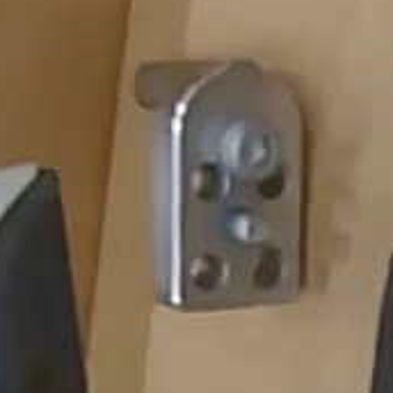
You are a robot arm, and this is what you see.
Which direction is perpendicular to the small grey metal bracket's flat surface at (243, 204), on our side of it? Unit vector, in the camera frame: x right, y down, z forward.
[0.19, 0.09, -0.98]
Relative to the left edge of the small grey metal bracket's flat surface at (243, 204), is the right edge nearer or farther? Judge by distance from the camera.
farther
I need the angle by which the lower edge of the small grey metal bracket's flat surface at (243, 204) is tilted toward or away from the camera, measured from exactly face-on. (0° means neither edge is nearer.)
6 degrees away
